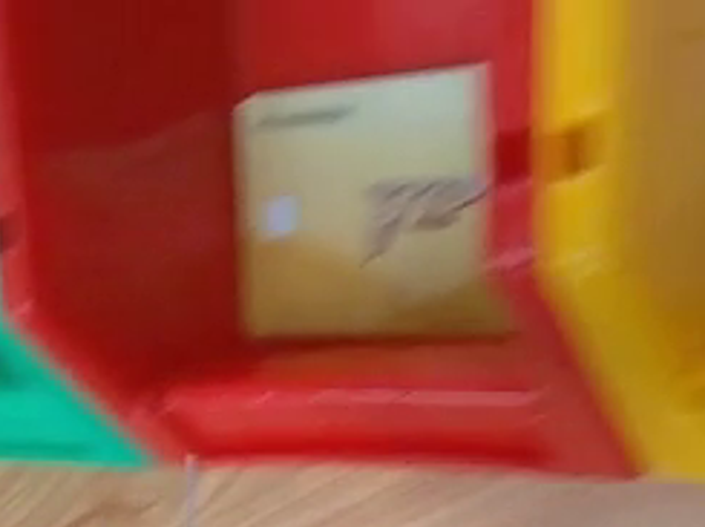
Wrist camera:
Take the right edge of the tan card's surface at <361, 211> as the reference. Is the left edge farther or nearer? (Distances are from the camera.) farther
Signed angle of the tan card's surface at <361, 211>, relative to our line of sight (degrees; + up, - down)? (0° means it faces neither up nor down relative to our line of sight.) 2
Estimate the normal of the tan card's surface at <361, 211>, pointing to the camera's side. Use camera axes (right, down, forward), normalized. (-0.50, -0.01, -0.87)
